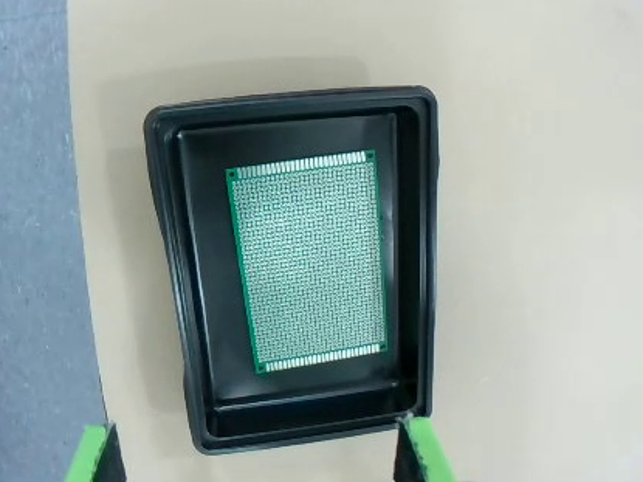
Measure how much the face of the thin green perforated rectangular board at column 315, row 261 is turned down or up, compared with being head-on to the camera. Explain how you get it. Normal (right, down, forward): [0.20, 0.27, -0.94]
Result: Down by 18 degrees.
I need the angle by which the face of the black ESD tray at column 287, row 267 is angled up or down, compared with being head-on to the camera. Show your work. Normal (right, down, forward): [0.20, 0.27, -0.94]
Result: Down by 19 degrees.
